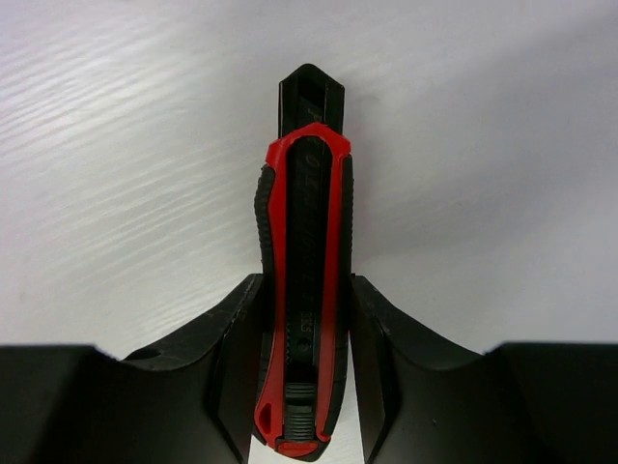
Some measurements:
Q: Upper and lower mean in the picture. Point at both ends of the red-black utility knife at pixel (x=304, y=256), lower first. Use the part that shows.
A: (x=299, y=460) and (x=308, y=65)
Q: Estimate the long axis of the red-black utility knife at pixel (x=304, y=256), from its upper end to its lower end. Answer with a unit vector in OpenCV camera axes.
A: [-0.03, 0.97, 0.26]
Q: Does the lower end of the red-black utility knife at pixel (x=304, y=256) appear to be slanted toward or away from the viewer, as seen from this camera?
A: Away.
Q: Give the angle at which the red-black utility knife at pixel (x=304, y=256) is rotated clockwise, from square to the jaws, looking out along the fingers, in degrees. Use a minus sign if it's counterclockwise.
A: 2
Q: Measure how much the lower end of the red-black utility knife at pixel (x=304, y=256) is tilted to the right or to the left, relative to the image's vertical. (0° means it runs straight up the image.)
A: 1 deg left.
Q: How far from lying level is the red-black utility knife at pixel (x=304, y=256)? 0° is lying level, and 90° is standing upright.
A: 4 deg.
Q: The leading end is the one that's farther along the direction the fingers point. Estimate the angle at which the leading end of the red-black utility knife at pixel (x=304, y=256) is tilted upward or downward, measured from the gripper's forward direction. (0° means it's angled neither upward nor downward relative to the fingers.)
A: 56 deg up.
